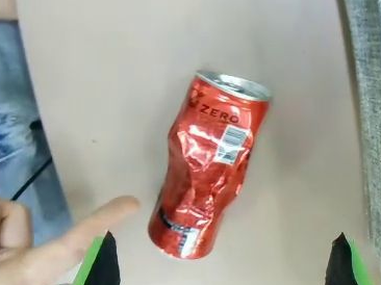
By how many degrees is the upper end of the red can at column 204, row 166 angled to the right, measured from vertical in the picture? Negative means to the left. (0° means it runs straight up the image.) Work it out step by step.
Ends: upper column 229, row 74; lower column 179, row 258
Result: 15

